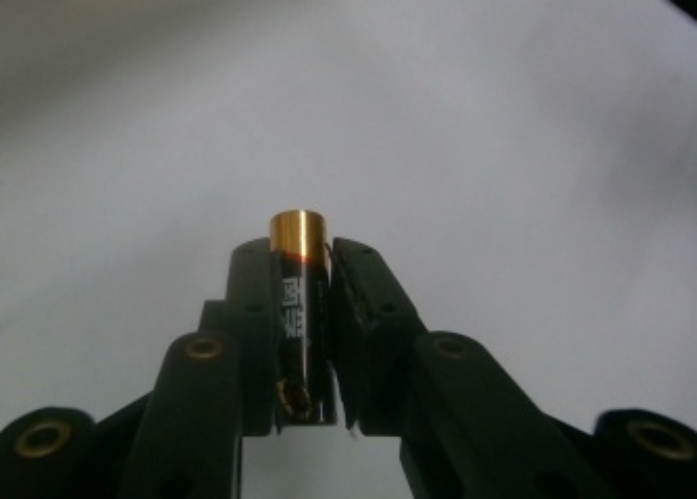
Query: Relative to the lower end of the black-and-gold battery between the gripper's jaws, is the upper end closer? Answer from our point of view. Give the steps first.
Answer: Ends: upper (x=300, y=210); lower (x=306, y=425)
Axis, lower to upper (right, down, forward): [-0.07, -0.90, 0.44]
Result: no
